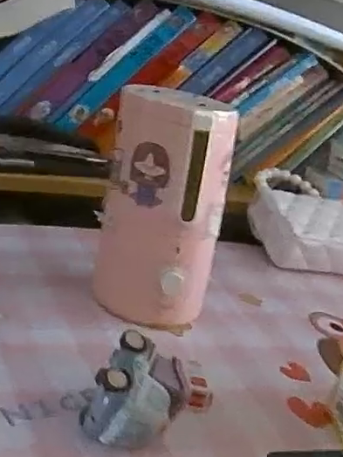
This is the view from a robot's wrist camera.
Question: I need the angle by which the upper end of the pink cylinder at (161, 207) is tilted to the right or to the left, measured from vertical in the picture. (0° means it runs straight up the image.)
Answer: Right by 9 degrees.

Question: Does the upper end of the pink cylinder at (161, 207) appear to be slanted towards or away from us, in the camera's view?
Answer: Towards.

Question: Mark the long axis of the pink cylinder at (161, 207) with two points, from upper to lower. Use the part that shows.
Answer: (178, 91) and (141, 324)

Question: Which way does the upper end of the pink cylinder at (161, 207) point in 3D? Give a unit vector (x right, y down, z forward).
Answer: [0.18, -0.94, -0.30]

